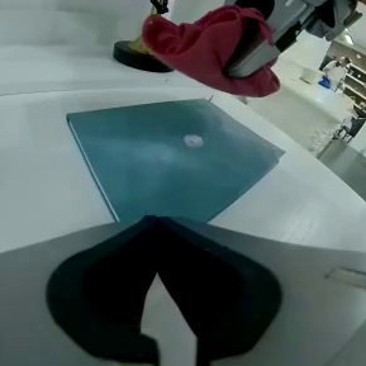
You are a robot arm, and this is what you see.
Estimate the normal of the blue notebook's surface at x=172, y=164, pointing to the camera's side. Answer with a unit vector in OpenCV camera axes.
[0.33, -0.63, -0.70]
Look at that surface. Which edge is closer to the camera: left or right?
The left edge.
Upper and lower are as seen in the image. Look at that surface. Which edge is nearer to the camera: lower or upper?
The lower edge.
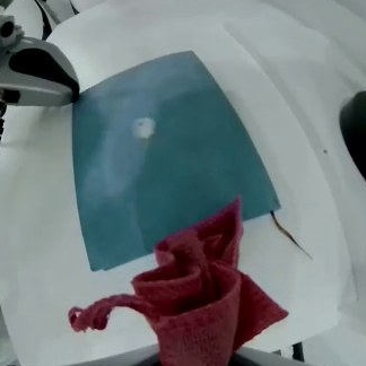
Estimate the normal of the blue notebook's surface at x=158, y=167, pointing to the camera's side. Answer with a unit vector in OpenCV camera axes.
[-0.14, -0.45, -0.88]
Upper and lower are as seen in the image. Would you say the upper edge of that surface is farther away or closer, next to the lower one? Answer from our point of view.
Farther away.
